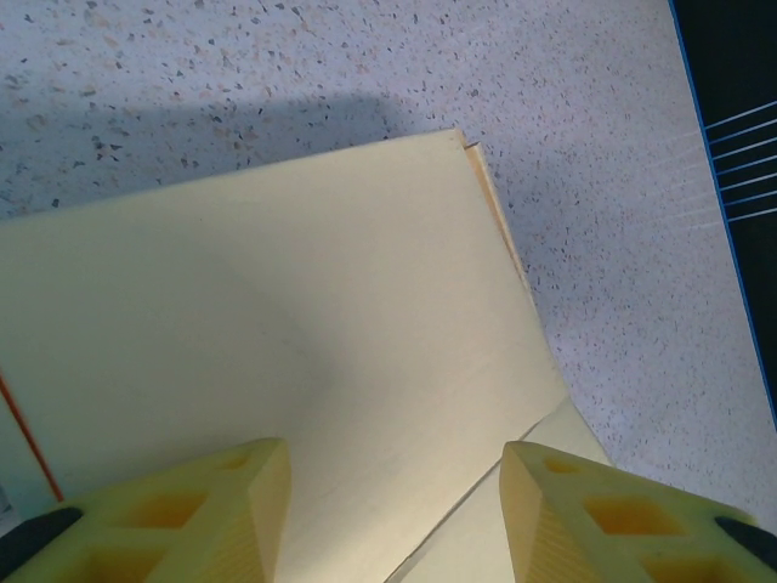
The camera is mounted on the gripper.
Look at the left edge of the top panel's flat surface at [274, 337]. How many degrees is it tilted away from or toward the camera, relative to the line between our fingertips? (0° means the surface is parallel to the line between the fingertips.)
toward by 37°
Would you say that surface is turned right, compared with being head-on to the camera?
yes
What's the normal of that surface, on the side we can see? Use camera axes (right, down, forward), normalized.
(0.59, -0.21, -0.78)
